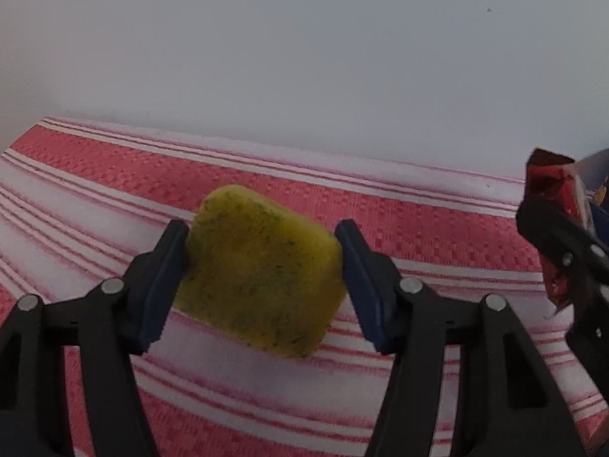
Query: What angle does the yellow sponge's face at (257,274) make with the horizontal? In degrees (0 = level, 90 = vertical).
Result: 47 degrees
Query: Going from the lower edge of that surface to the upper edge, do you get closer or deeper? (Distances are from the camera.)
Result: closer
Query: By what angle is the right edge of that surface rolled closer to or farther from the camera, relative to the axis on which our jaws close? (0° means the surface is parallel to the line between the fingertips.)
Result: closer to the camera by 7 degrees
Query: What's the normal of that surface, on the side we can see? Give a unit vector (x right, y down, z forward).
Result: (0.03, 0.15, -0.99)
